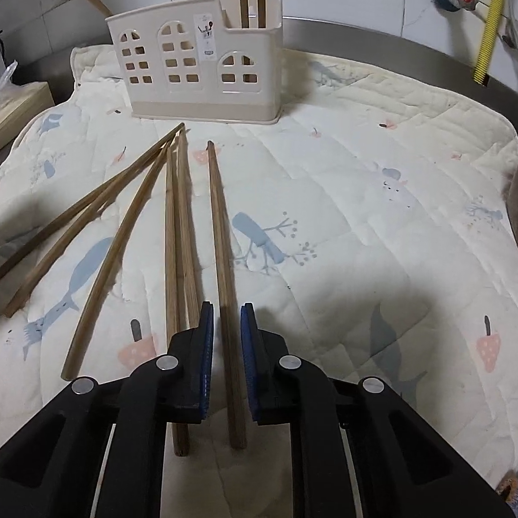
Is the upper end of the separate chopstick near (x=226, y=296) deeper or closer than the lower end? Deeper.
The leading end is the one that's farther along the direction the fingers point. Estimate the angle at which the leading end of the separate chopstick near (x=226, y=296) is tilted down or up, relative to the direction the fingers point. 36 degrees up.
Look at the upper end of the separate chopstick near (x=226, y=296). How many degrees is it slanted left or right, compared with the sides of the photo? 5 degrees left.
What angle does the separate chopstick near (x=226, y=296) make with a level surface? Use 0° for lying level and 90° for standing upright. 0 degrees.
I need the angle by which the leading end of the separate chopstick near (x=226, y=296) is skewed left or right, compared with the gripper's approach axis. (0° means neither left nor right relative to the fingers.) 5 degrees left.
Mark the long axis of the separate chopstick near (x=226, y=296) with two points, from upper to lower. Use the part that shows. (x=213, y=141) and (x=239, y=449)
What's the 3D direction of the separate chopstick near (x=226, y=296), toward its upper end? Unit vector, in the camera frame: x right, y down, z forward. [-0.15, -0.81, 0.57]
